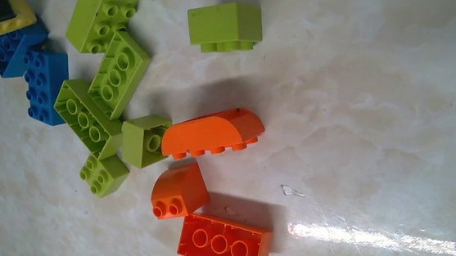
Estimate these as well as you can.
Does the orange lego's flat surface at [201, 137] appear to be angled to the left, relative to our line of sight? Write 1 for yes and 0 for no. 1
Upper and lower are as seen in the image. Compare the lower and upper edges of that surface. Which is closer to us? the upper edge
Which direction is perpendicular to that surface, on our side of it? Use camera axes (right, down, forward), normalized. [-0.49, 0.23, -0.84]
